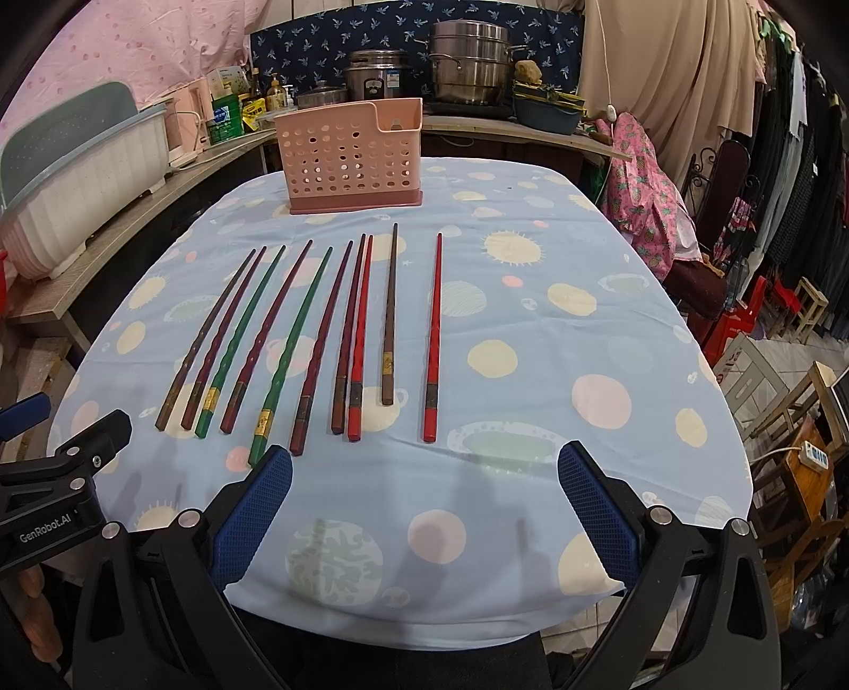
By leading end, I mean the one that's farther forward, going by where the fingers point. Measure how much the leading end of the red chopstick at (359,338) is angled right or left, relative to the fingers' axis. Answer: 6 degrees left
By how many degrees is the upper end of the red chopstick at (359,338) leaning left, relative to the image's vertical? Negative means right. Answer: -5
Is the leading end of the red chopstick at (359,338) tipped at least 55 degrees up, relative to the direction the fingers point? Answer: no
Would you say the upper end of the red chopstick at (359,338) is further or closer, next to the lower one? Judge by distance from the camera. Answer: further
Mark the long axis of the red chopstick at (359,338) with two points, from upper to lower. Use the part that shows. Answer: (370,235) and (354,441)
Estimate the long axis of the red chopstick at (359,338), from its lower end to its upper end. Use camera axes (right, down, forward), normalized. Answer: (-0.08, -0.72, 0.69)
